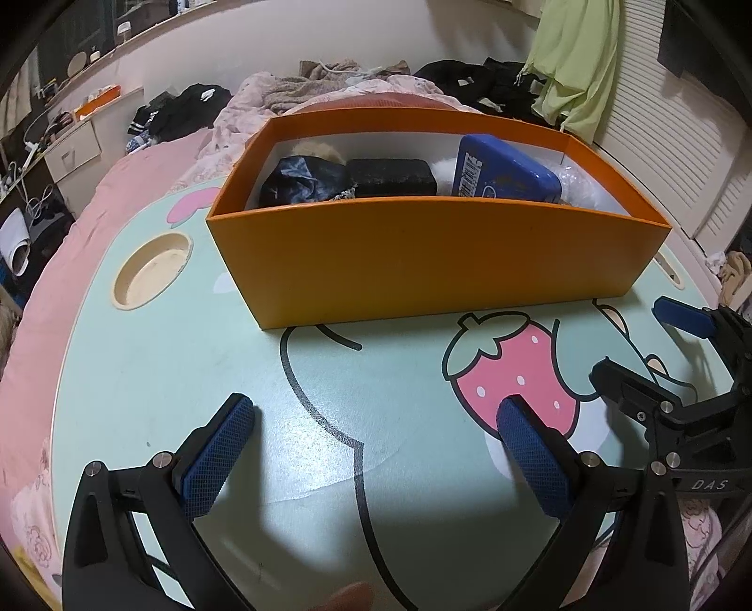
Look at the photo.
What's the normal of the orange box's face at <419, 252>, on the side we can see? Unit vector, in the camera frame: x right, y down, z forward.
x=0.11, y=0.80, z=-0.59
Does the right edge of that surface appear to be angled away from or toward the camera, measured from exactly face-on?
Away
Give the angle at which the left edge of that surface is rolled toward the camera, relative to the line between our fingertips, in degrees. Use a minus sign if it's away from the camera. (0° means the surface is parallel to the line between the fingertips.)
6
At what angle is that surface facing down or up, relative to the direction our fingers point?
41 degrees down
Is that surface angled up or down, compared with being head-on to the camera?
Down
